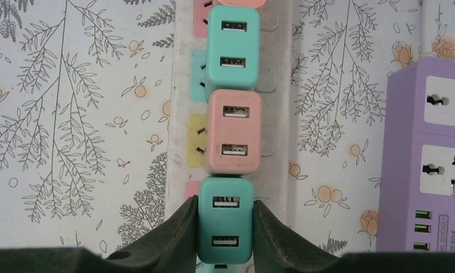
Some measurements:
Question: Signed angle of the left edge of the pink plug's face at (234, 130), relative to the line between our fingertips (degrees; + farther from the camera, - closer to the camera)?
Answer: -6

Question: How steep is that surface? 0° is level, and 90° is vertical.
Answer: 2 degrees

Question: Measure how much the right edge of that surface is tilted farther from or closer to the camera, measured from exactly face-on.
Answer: 7 degrees farther

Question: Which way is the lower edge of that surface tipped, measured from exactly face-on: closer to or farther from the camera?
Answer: Closer

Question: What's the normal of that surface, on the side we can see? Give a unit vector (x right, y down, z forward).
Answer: [0.09, -0.13, -0.99]

